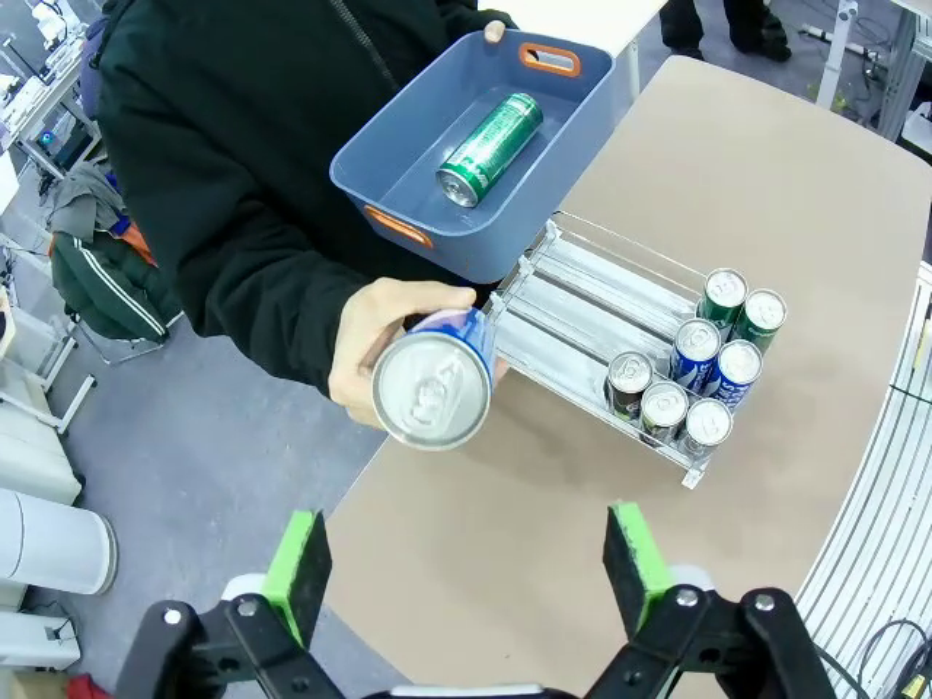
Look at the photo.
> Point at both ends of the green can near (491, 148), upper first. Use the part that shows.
(535, 100) and (448, 197)
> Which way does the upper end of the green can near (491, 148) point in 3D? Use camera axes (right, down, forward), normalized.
x=0.59, y=-0.79, z=0.19
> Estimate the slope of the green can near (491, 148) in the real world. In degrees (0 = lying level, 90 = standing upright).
2°
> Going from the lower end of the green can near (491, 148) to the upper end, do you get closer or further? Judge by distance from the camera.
Further
